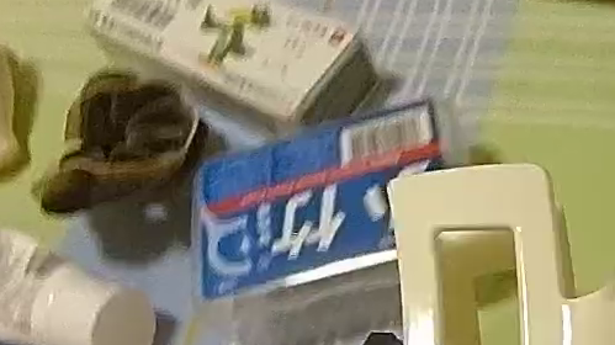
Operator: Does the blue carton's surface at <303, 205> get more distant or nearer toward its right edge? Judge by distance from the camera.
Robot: Nearer.
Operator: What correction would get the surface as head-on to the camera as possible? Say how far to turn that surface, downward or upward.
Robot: Turn it 34° downward.
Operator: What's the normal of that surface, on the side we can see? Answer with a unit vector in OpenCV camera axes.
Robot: (-0.38, -0.55, -0.75)
